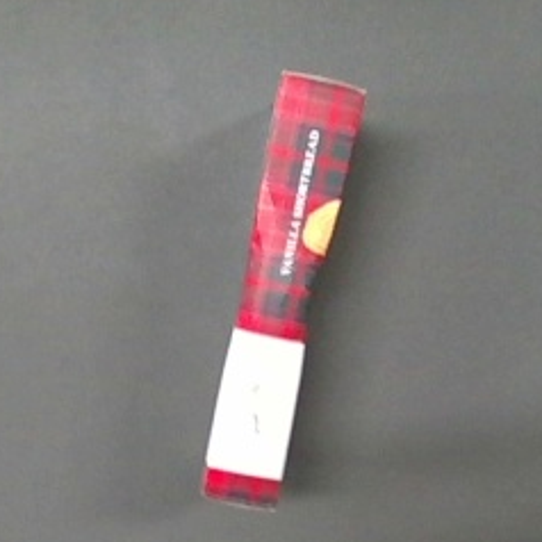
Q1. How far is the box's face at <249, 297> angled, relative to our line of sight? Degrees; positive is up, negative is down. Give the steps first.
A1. Normal (right, down, forward): [0.01, 0.02, -1.00]
Result: -3

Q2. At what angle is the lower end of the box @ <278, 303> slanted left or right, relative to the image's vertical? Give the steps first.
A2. Ends: lower <237, 503>; upper <324, 78>
Result: 12° left

